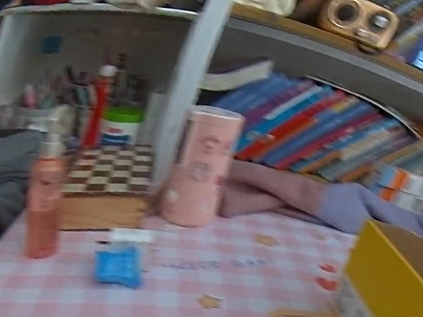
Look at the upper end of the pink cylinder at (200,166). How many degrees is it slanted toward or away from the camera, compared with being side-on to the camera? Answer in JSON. {"direction": "toward", "degrees": 15}
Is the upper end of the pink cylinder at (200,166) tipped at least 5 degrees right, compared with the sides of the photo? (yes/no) Yes.
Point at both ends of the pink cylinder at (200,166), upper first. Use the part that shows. (219,108) and (185,226)
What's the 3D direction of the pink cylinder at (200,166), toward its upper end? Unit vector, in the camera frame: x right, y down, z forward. (0.23, -0.94, -0.23)
